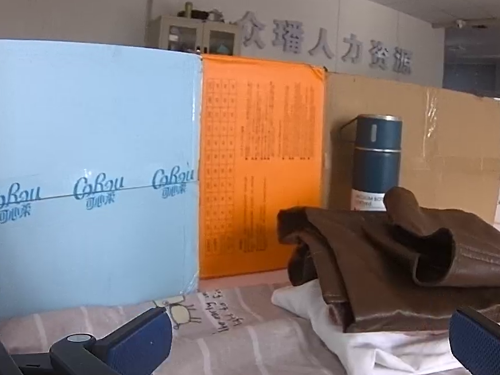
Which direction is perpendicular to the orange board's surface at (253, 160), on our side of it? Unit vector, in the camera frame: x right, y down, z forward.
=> [0.38, 0.14, -0.92]
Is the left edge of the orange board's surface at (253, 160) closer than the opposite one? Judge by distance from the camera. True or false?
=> true
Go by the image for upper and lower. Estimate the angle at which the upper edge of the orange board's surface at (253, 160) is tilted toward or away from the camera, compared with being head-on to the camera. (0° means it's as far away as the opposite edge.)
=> toward by 5°
